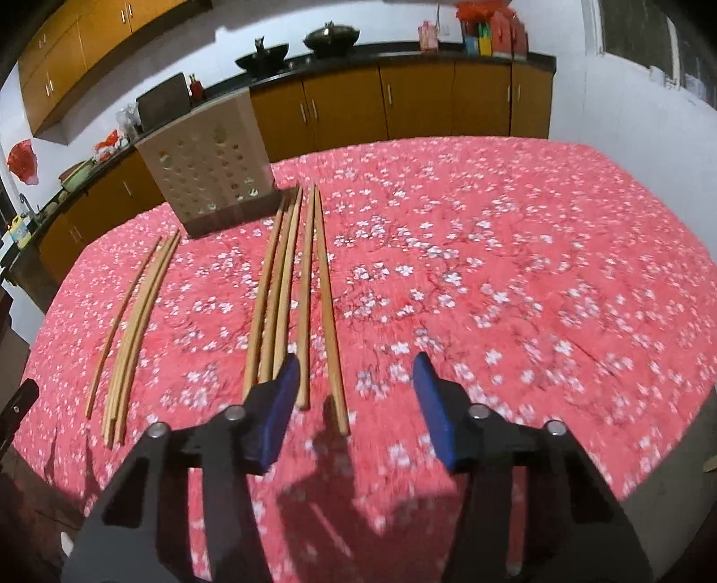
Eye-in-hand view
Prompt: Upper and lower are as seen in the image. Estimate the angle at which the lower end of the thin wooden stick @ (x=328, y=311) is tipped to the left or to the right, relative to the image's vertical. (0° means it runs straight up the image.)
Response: 6 deg to the right

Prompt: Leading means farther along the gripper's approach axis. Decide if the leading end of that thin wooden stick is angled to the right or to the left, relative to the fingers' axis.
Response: to the left

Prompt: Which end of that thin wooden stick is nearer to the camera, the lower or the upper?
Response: the lower end

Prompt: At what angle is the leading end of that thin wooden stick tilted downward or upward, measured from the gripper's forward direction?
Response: 34 deg upward

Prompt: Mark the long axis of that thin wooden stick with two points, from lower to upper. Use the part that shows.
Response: (x=343, y=435) and (x=316, y=185)

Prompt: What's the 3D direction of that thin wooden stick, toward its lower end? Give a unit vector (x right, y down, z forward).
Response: [0.15, 0.74, -0.66]

